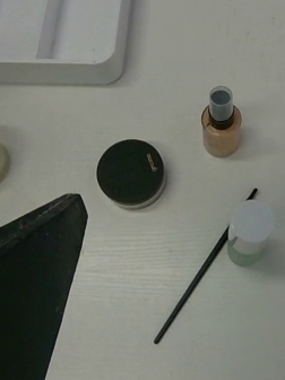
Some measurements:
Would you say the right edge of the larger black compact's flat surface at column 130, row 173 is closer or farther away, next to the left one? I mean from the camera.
Closer.
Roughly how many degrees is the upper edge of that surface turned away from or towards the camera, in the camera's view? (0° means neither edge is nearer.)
15 degrees away.
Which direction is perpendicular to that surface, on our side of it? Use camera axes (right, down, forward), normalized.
(-0.18, -0.21, -0.96)
